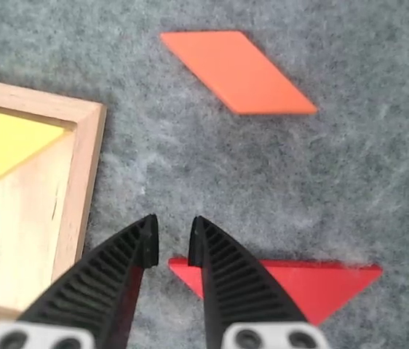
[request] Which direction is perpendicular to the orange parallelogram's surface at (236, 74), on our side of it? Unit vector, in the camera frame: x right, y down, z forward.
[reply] (0.01, 0.10, -1.00)
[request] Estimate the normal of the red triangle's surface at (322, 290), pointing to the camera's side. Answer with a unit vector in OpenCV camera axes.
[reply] (0.00, 0.11, -0.99)
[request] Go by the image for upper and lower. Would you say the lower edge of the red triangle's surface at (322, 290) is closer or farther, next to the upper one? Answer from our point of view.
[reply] Farther.
